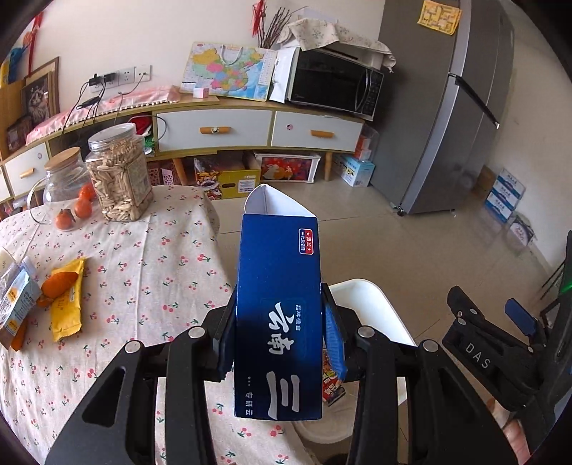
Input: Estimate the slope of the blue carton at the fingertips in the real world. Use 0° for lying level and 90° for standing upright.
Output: 23°
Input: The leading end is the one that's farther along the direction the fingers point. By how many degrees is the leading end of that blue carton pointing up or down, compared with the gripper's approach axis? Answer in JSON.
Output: {"direction": "up", "degrees": 49}
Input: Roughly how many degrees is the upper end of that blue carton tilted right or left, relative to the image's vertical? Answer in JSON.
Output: {"direction": "left", "degrees": 1}
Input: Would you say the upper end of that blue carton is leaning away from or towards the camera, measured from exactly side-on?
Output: away
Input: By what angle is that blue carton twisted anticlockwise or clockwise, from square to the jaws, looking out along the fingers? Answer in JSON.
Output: {"direction": "anticlockwise", "degrees": 1}
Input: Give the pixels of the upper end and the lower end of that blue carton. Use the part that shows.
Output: [276, 184] and [280, 421]
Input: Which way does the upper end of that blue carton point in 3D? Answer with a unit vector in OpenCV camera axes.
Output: x=-0.03, y=-0.90, z=0.44
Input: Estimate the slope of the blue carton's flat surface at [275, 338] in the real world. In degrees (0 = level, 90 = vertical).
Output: 25°
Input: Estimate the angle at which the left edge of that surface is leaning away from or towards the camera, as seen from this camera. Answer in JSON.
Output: {"direction": "towards", "degrees": 4}
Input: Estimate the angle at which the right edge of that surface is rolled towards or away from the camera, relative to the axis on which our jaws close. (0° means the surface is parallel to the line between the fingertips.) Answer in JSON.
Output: {"direction": "away", "degrees": 4}
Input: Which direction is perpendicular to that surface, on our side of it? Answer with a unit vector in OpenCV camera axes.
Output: x=0.11, y=-0.43, z=-0.90
